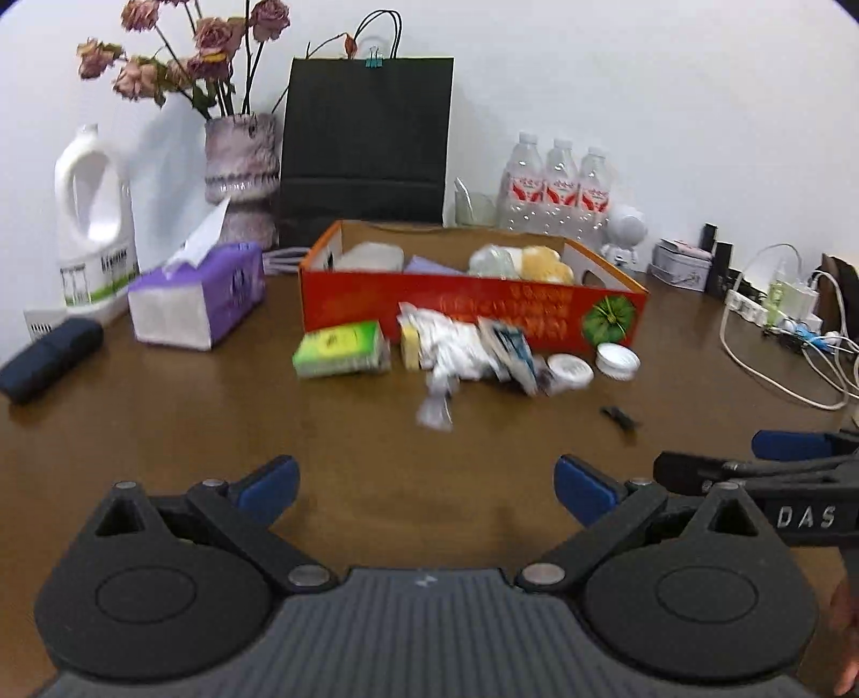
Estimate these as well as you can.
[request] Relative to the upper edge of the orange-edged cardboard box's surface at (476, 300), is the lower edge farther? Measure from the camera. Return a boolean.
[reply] True
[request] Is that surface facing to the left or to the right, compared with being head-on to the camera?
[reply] Right.
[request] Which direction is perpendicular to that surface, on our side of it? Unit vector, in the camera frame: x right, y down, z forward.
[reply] (0.07, 0.49, -0.87)
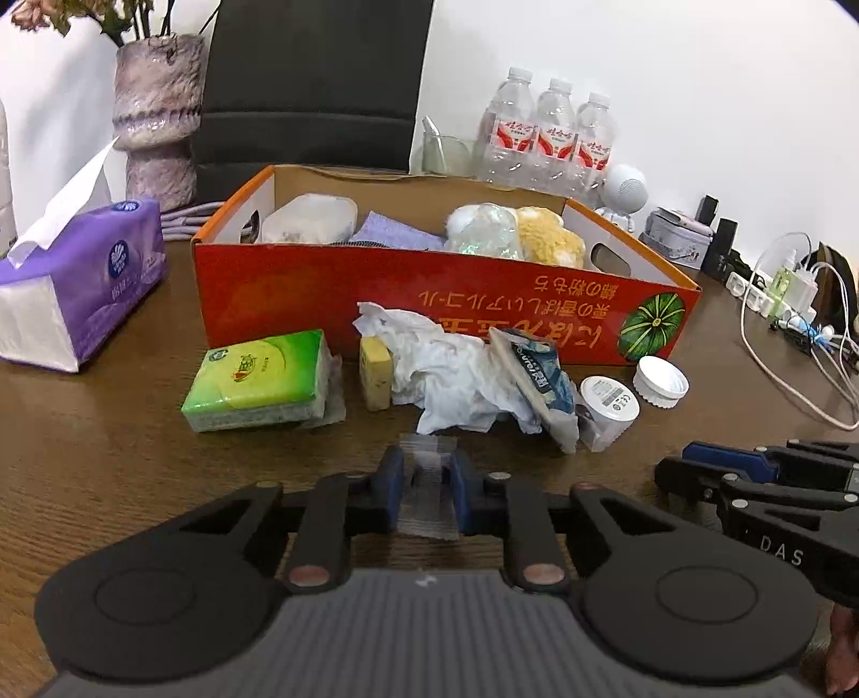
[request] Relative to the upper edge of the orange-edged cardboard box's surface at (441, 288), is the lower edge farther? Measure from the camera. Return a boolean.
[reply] True
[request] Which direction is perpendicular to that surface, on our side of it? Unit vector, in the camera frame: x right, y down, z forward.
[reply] (0.18, 0.61, -0.77)
